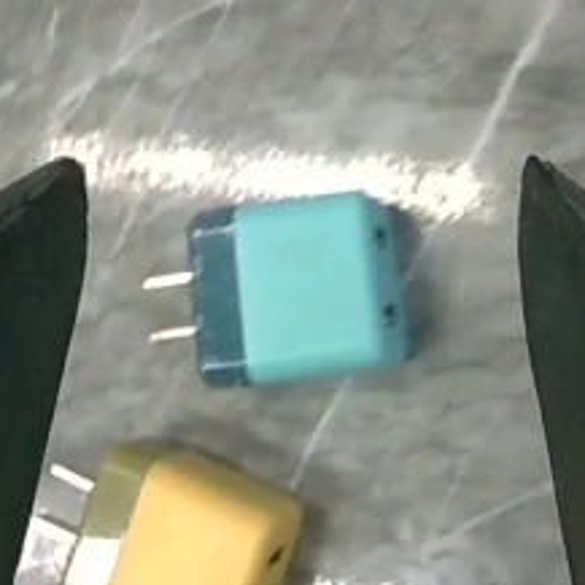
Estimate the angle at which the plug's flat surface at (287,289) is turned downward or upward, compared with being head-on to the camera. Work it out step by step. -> Normal (right, down, forward): x=-0.30, y=-0.03, z=-0.95
Result: Upward by 2°.
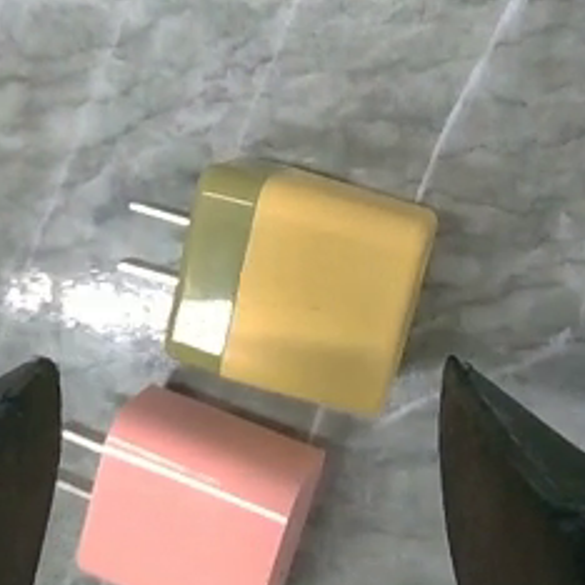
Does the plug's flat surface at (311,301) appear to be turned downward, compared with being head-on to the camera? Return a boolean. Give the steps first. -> Normal (right, down, forward): x=-0.22, y=0.23, z=-0.95
Result: True
